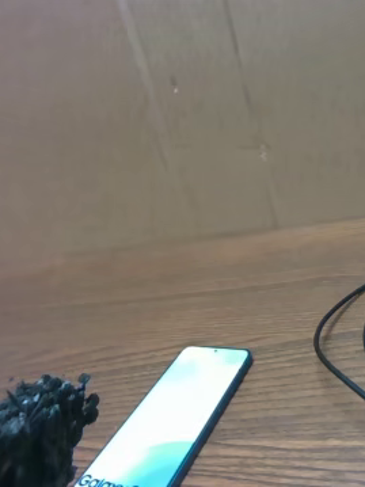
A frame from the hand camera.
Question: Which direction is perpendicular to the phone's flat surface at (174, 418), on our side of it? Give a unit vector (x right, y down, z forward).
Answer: (-0.32, -0.88, -0.35)

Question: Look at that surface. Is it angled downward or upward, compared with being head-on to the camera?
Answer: up

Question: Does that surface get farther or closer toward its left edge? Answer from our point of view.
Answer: farther

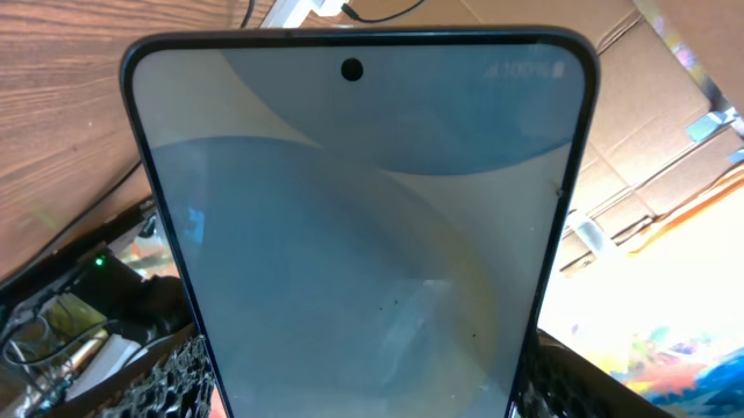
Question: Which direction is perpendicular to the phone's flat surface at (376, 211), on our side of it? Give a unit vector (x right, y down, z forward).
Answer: (-0.04, 0.45, -0.89)

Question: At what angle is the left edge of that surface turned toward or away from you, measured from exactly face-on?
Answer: away by 2 degrees

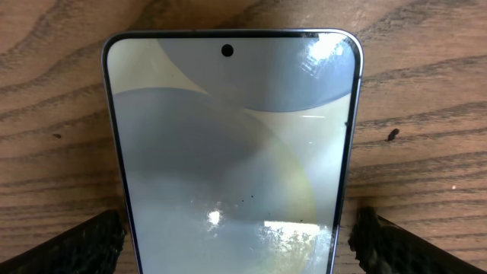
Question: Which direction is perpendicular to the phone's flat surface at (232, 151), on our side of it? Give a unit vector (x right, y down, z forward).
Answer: (-0.05, 0.31, -0.95)

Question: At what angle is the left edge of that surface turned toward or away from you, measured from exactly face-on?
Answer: away by 5 degrees

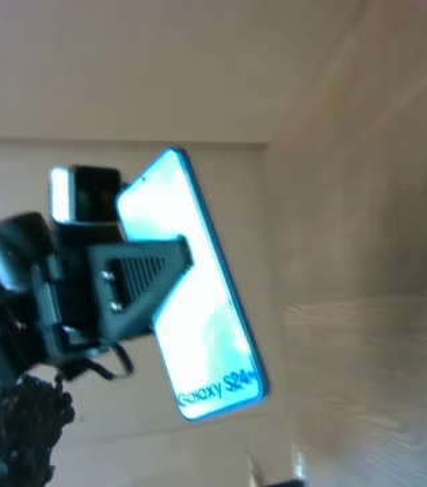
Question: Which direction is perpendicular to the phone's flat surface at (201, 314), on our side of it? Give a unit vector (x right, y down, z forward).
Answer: (-0.70, 0.05, -0.71)

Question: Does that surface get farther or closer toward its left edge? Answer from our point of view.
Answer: farther

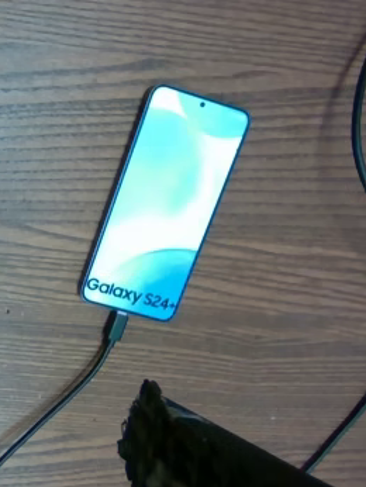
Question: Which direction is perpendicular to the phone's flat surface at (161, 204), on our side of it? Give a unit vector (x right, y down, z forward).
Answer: (0.53, 0.17, -0.83)

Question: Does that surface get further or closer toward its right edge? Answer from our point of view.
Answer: further

